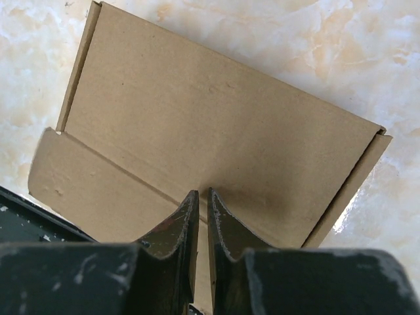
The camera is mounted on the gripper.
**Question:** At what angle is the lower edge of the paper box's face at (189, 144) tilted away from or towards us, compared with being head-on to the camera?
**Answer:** 4 degrees away from us

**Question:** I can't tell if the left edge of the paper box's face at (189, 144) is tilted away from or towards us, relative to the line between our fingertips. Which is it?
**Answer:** Away from us

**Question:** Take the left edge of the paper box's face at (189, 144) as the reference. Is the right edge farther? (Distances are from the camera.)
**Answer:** Nope

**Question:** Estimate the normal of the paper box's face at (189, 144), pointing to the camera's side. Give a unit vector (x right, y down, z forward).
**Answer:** (-0.30, 0.11, -0.95)

